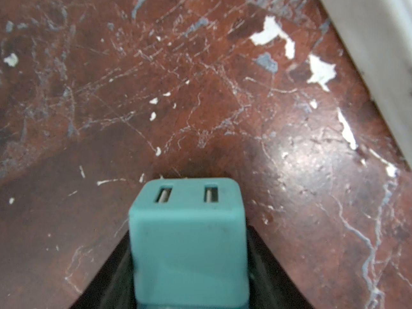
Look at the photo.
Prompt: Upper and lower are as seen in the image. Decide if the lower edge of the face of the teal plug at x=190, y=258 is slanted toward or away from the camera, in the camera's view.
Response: Away from the camera.

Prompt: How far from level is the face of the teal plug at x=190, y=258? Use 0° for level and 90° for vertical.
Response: 7 deg.

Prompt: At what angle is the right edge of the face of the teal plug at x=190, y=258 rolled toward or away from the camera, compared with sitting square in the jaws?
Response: Toward the camera by 6 deg.

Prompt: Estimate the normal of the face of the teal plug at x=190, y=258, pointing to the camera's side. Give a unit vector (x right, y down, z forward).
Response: x=-0.03, y=0.24, z=-0.97

